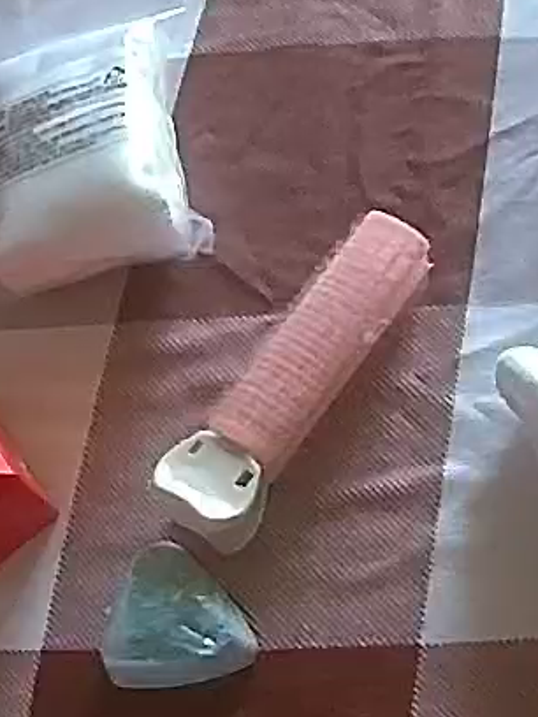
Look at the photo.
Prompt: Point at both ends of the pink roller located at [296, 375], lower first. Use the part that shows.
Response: [187, 528] and [406, 223]

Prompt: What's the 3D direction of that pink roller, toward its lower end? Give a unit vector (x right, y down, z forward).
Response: x=-0.57, y=0.78, z=-0.28

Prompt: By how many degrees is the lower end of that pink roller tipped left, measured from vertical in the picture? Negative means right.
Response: 36

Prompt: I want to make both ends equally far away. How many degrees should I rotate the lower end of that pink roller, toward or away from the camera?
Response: turn it away from the camera by 17 degrees

